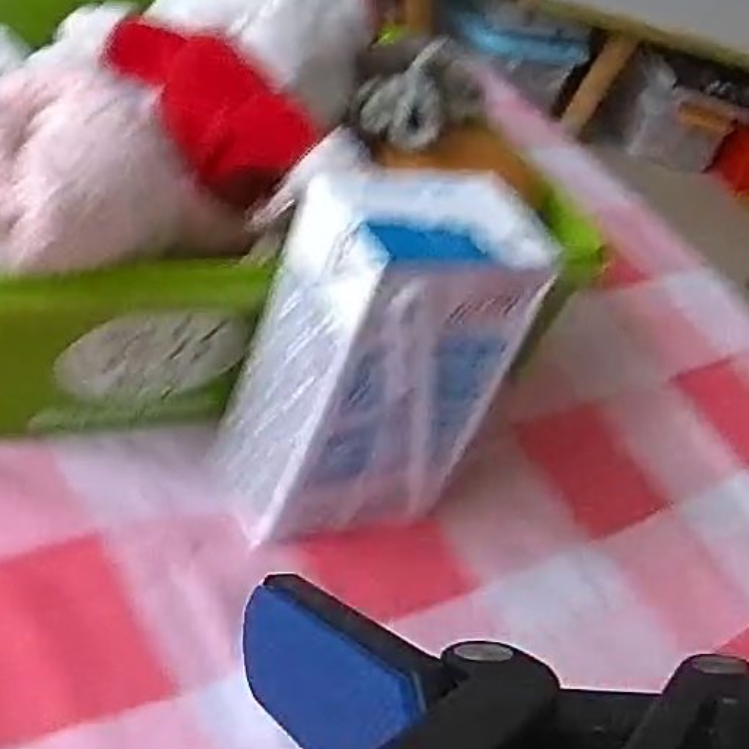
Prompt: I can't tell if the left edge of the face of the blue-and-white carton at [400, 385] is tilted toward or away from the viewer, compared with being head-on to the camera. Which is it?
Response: Toward.

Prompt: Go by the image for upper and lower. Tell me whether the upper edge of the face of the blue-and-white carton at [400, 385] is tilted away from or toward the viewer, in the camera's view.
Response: Toward.

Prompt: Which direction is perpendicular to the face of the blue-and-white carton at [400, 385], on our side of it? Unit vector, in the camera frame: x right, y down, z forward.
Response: (0.45, 0.67, -0.59)

